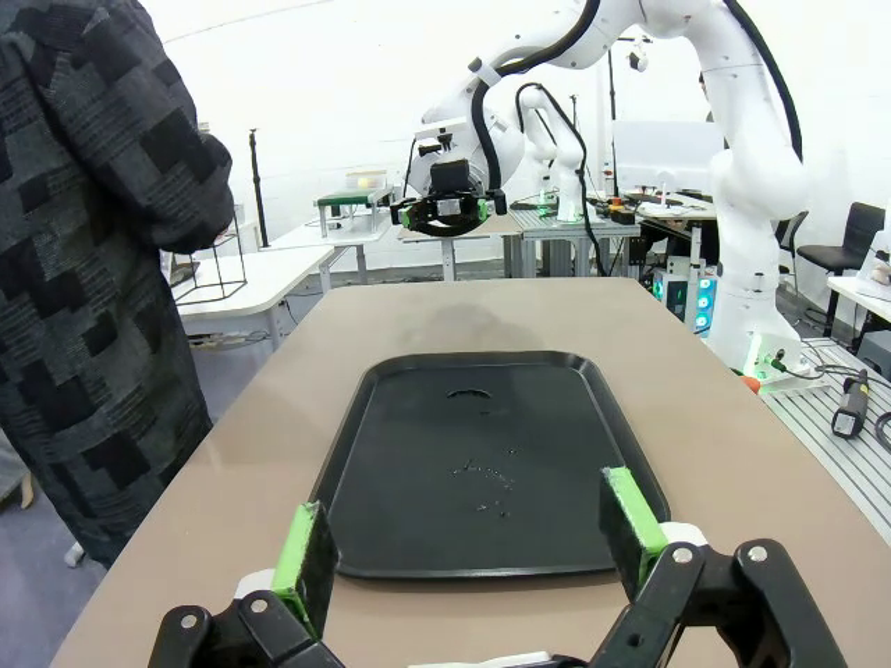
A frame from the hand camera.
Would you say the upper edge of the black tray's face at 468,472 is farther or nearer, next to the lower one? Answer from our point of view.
farther

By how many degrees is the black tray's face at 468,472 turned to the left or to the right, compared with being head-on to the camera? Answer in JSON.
{"direction": "left", "degrees": 4}

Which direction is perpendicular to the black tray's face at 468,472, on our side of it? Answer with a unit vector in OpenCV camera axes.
x=-0.06, y=-0.92, z=-0.38

